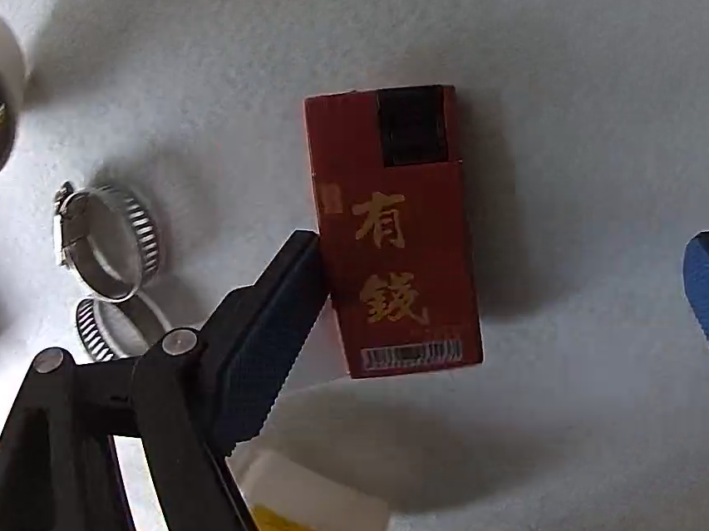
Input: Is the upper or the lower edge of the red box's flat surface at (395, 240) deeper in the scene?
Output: lower
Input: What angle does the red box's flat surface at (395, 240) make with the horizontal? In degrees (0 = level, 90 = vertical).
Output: 9 deg
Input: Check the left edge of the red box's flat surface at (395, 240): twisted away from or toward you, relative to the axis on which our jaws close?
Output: toward
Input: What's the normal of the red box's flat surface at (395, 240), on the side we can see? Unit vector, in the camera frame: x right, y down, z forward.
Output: [-0.10, 0.33, -0.94]
